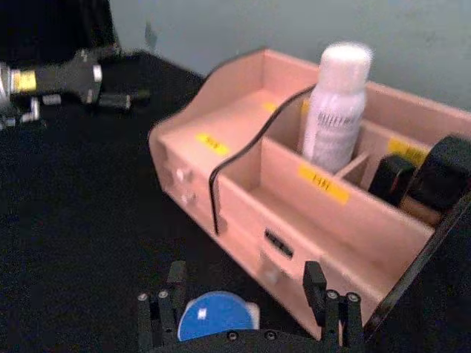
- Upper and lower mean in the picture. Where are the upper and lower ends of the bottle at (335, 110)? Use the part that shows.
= (348, 42) and (324, 171)
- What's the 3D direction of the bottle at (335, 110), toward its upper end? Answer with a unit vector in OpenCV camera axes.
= (-0.02, -0.82, -0.57)
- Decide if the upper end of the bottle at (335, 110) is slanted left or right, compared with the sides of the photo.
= right
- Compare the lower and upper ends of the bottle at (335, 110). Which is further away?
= lower
